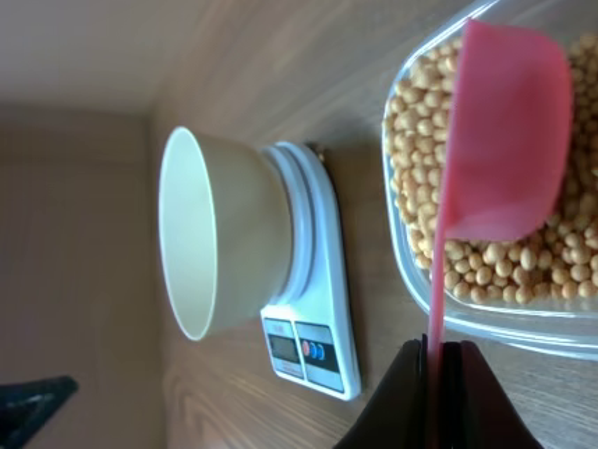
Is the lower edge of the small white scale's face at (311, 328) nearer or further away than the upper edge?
Further away.
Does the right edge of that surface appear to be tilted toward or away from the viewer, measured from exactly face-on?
Toward.
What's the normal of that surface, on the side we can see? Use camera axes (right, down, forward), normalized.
[-0.89, 0.18, -0.43]
